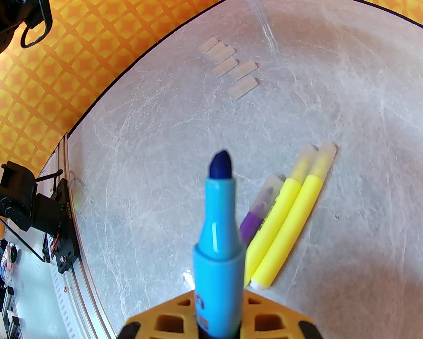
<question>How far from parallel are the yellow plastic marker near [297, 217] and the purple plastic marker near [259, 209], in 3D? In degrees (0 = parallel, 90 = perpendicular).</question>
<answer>10 degrees</answer>
